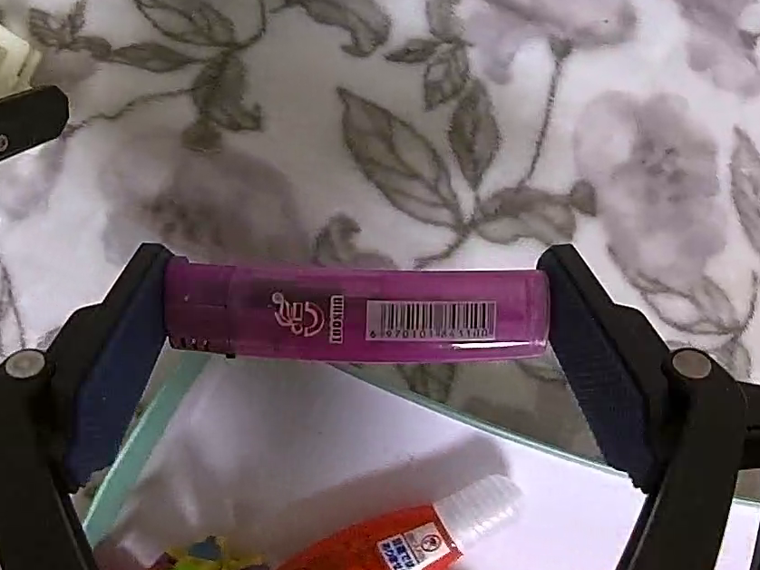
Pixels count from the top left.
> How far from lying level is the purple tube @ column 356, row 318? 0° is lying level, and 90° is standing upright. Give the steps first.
Ends: right column 549, row 311; left column 163, row 308
Axis, left to right (right, down, forward): [1.00, 0.00, 0.02]
Up: [0.02, -0.08, -1.00]
Result: 0 degrees
